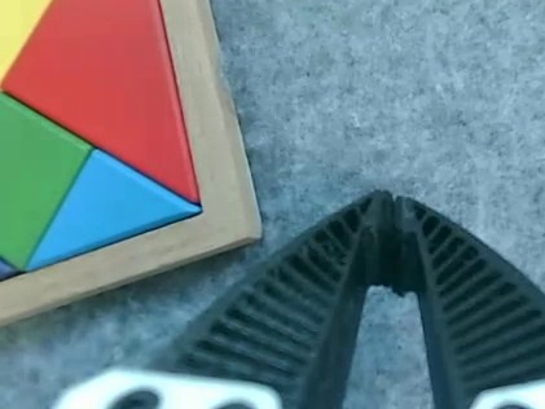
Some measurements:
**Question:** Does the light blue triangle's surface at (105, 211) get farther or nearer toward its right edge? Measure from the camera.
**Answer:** Nearer

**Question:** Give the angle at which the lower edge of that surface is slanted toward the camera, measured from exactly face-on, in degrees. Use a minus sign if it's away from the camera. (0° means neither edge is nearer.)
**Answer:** 2

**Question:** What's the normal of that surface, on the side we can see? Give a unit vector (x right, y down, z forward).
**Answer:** [-0.38, -0.02, -0.92]

